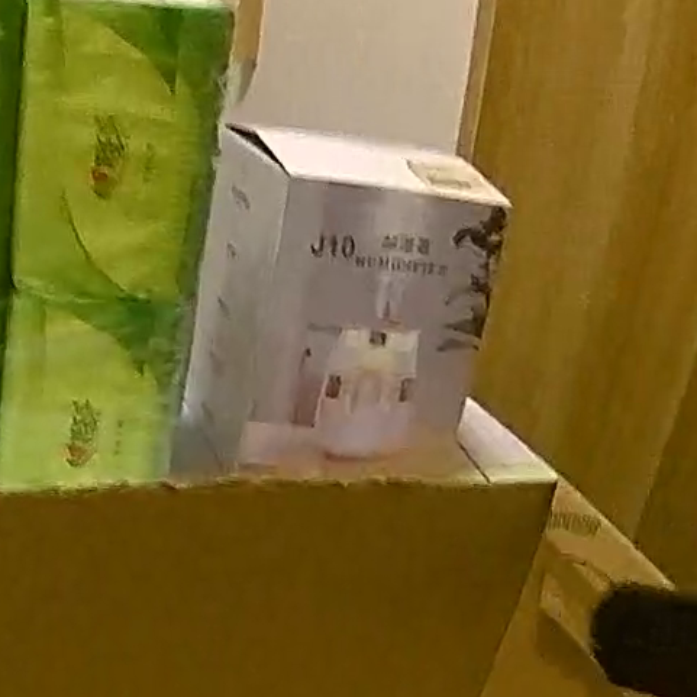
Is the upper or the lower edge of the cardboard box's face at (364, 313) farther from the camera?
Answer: Lower.
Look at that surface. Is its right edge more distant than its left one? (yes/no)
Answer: Yes.
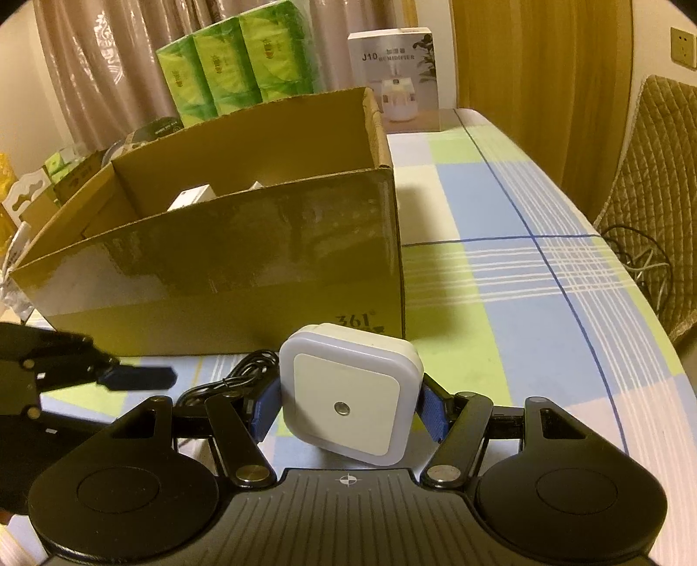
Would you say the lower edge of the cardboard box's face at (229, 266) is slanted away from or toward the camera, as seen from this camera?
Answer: Away.
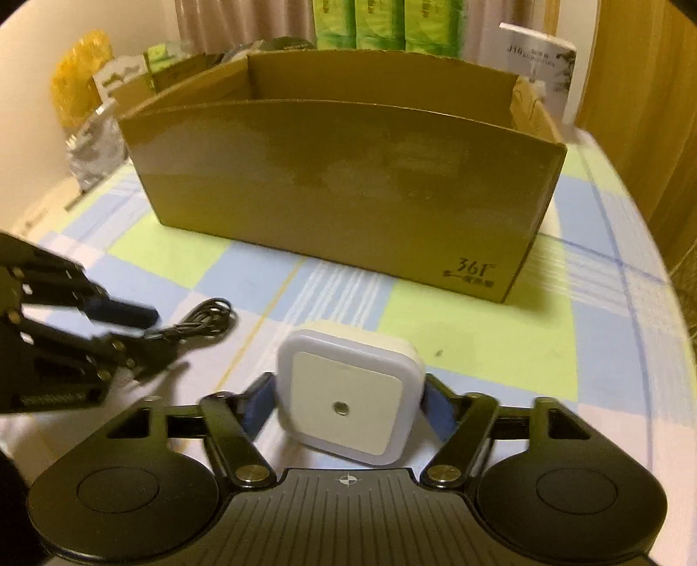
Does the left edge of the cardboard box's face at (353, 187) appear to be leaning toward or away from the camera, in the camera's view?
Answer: Away.
